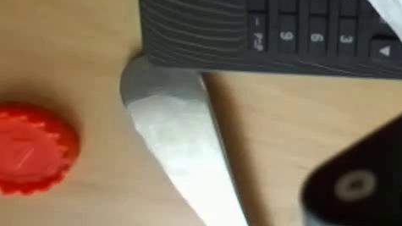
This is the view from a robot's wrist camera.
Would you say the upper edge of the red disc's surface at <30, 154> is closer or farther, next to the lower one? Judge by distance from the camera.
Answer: closer
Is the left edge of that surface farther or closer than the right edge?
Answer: farther
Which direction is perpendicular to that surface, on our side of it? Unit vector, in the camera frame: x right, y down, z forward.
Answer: [-0.29, 0.62, -0.73]
